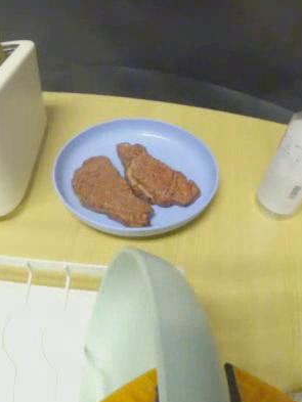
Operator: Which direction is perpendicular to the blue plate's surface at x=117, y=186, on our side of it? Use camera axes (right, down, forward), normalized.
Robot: x=0.01, y=-0.66, z=-0.75
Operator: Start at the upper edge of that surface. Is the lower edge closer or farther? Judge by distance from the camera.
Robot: closer
